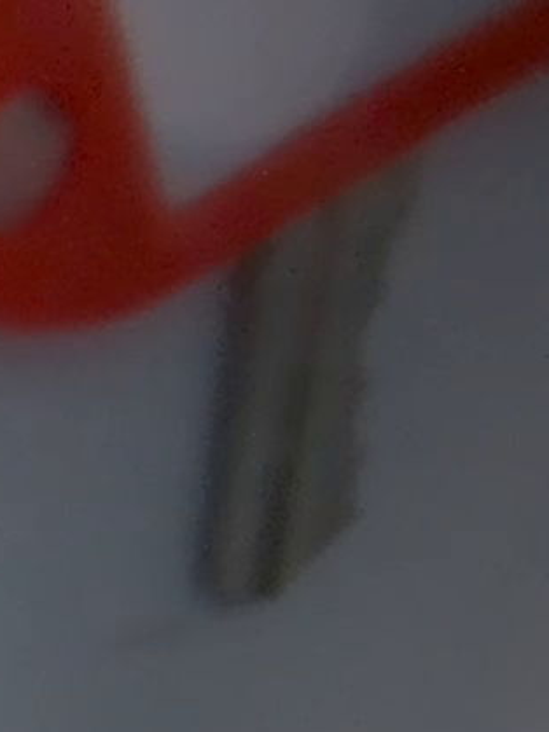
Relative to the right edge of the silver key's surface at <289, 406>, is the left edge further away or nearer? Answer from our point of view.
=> Nearer
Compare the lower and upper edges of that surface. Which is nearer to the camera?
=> The upper edge
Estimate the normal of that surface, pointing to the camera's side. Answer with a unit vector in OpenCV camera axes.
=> (0.59, 0.10, -0.80)
